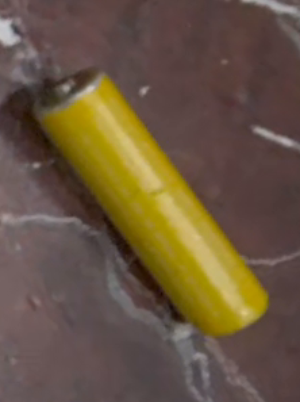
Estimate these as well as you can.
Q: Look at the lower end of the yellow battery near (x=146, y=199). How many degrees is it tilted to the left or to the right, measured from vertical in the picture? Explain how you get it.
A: Ends: lower (x=240, y=329); upper (x=58, y=78)
Result: to the right by 36 deg
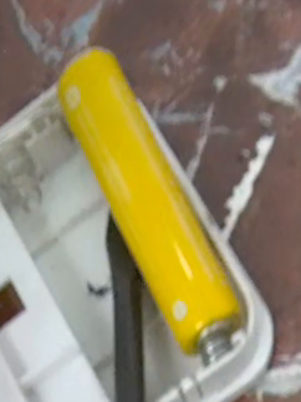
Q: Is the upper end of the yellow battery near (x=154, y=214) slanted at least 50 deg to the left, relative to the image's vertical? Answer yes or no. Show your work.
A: Ends: upper (x=77, y=57); lower (x=222, y=352)
Result: no
